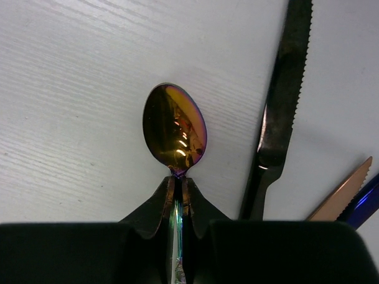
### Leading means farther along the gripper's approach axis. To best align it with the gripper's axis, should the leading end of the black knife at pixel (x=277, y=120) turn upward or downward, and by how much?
Turn it 56° downward.

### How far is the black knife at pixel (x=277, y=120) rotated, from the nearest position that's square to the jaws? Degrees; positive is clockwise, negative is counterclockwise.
10

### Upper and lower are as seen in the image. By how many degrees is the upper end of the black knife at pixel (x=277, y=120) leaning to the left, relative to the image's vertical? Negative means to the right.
-14

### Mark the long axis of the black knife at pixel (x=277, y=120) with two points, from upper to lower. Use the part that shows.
(x=306, y=0) and (x=251, y=222)

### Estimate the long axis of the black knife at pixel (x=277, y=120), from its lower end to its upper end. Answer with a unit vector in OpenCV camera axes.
(0.15, -0.96, -0.23)

